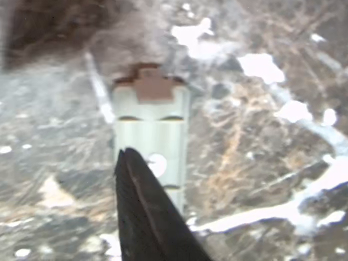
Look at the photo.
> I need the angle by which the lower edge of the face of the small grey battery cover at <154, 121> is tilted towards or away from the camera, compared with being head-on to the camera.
Away by 41 deg.
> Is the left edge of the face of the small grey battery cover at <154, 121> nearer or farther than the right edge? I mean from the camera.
Nearer.
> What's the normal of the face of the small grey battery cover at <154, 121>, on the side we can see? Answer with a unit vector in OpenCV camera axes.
[0.21, 0.66, -0.72]
